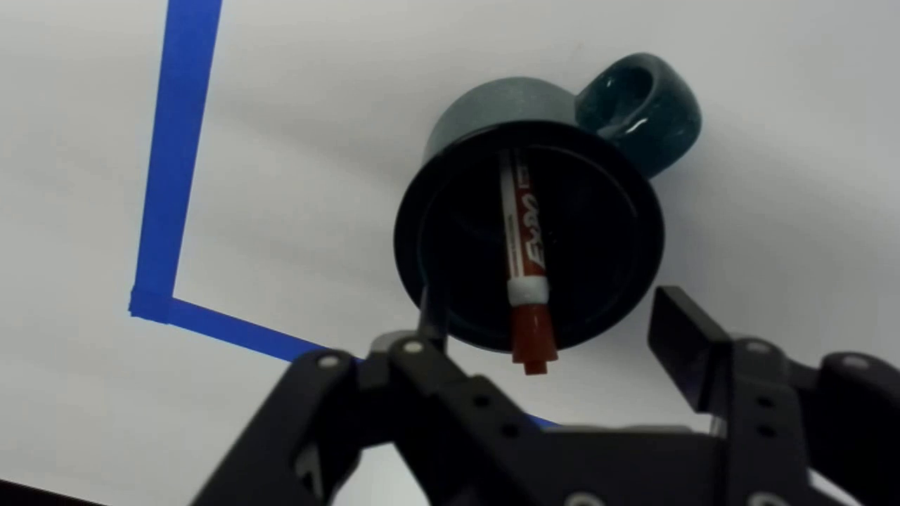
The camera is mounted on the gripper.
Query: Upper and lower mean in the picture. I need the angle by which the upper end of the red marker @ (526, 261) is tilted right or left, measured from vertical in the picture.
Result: left by 7 degrees
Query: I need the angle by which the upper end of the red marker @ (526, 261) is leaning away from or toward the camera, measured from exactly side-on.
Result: away by 14 degrees
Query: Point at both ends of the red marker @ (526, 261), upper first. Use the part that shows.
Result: (512, 149) and (539, 373)
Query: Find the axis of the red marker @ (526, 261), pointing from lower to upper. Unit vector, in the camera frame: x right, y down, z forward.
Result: (-0.08, -0.96, 0.26)
